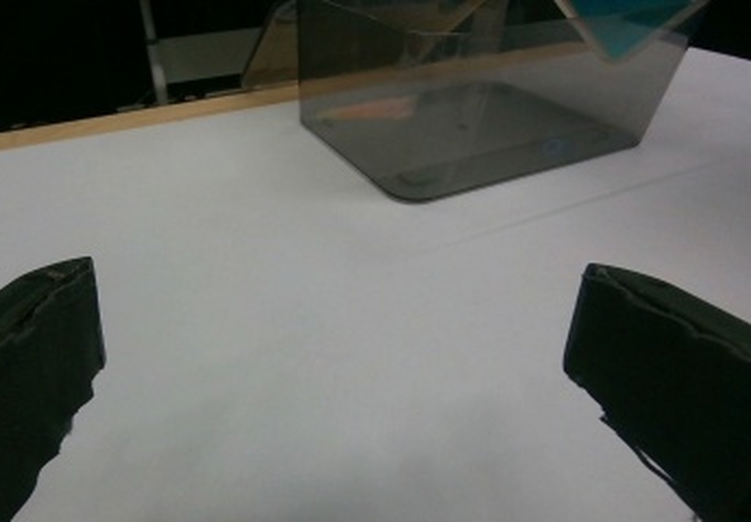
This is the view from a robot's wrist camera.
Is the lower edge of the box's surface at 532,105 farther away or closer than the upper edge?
farther away
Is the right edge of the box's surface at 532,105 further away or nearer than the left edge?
further away
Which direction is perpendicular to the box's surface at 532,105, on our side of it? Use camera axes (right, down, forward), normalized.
[0.52, 0.58, -0.63]
